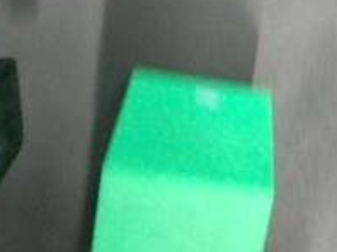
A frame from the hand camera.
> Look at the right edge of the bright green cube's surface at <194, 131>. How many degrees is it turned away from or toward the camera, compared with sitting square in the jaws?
Away by 9 deg.
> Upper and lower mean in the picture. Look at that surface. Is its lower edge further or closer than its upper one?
Closer.
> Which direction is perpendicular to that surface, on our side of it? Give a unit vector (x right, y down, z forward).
x=0.09, y=-0.82, z=-0.57
